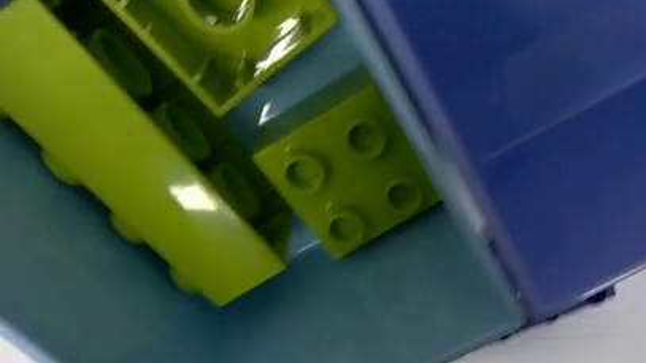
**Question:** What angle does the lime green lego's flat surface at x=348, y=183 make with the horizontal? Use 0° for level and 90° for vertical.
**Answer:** 1 degree

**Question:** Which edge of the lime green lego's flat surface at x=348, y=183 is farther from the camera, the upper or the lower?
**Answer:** lower

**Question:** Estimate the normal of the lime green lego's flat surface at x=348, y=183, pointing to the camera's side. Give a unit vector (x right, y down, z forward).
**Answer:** (-0.02, 0.40, -0.92)

